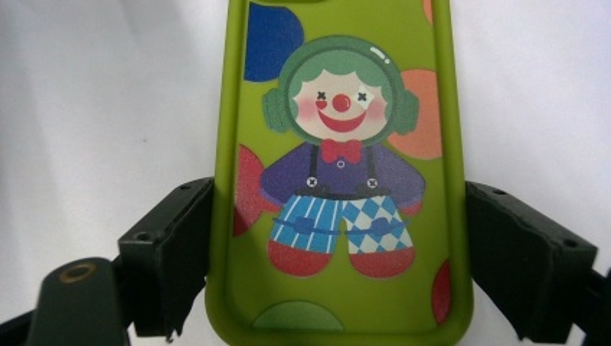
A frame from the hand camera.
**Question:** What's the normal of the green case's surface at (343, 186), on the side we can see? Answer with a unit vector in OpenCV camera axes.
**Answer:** x=0.00, y=-0.23, z=-0.97

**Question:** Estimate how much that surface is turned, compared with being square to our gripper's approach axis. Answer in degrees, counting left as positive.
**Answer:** 1

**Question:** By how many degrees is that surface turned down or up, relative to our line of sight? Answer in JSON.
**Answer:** {"direction": "up", "degrees": 11}

